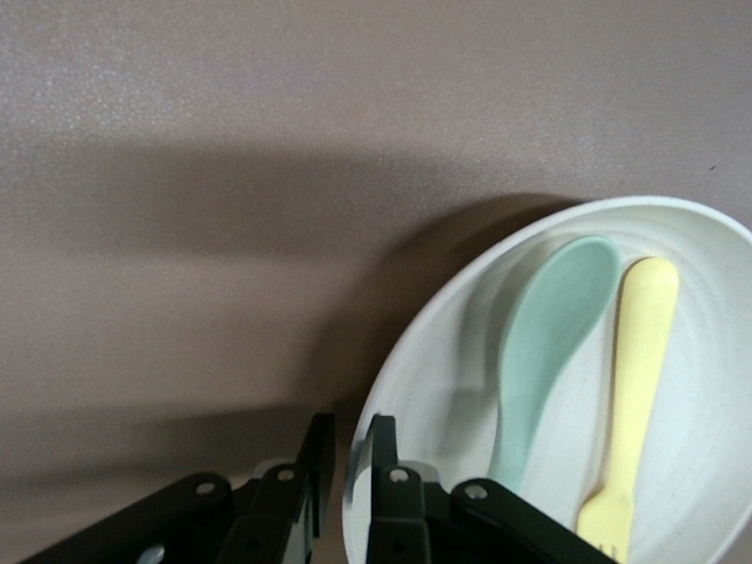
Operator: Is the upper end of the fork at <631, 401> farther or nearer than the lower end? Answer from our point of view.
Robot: nearer
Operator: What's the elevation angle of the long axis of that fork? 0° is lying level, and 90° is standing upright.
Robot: 1 deg
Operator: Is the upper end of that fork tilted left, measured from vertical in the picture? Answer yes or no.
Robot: no
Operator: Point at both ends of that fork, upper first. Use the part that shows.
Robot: <655, 257> and <606, 556>
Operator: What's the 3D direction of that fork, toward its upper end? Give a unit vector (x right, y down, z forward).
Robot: (-0.02, -0.96, -0.28)
